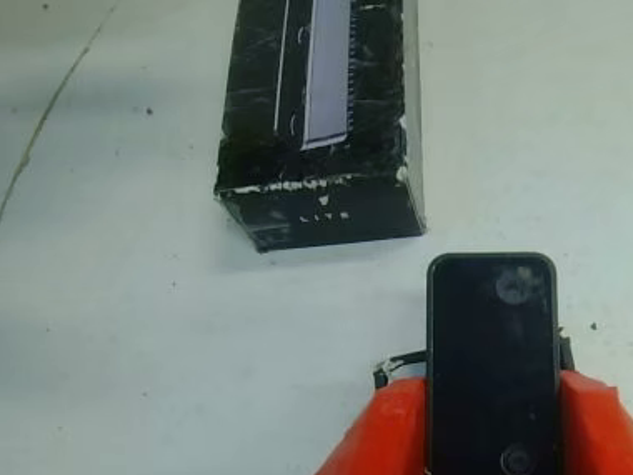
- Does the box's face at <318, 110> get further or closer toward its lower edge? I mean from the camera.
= Closer
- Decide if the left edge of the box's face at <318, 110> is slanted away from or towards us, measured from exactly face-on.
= Away
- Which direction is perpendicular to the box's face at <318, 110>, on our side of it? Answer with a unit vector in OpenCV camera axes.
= x=-0.34, y=-0.56, z=-0.76
